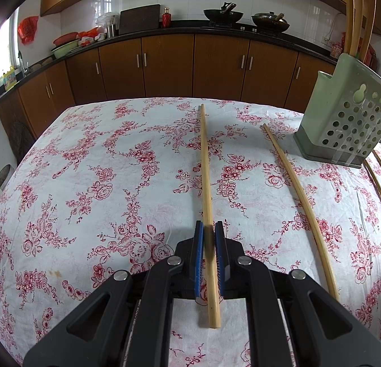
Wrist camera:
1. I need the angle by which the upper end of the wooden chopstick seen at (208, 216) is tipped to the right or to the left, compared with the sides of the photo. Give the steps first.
Ends: upper (202, 103); lower (214, 328)
Result: 3 degrees to the left.
